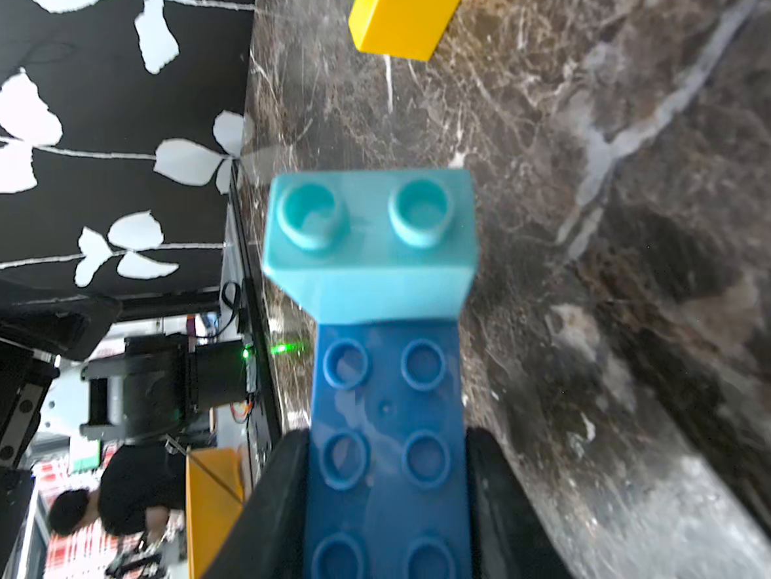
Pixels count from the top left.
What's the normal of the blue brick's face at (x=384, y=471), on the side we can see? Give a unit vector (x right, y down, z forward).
[-0.08, -0.33, -0.94]

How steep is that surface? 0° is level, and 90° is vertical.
63 deg

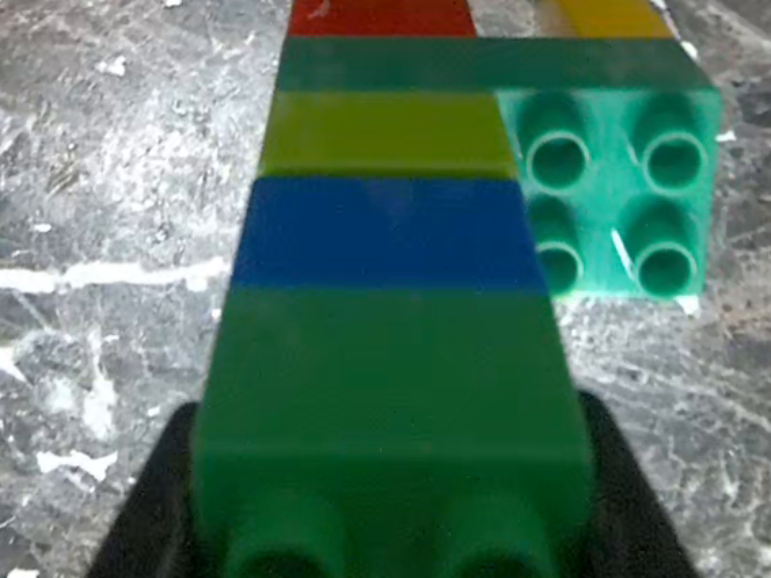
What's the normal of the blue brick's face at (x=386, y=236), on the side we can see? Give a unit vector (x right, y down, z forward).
[0.02, -0.78, -0.63]

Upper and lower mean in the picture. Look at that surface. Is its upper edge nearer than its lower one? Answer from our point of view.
No

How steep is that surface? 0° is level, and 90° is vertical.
86 deg

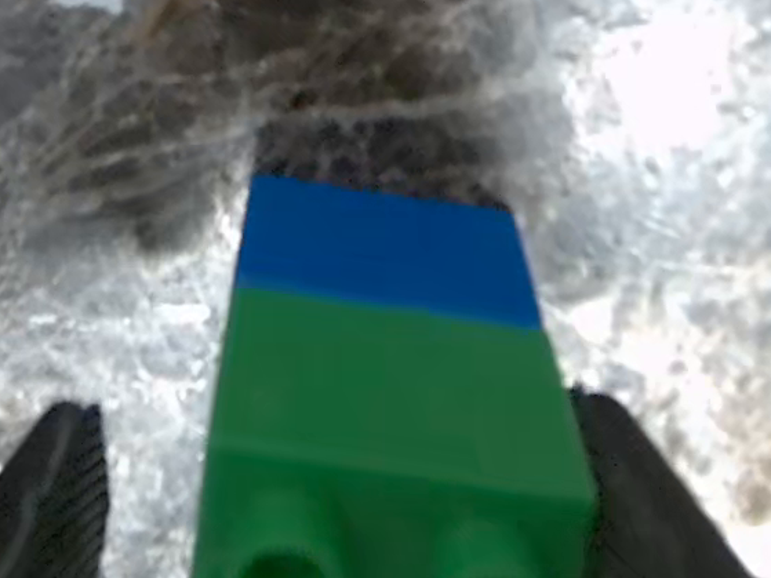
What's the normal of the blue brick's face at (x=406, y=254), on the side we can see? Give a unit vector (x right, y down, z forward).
[0.16, -0.79, -0.60]

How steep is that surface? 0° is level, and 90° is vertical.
89 deg

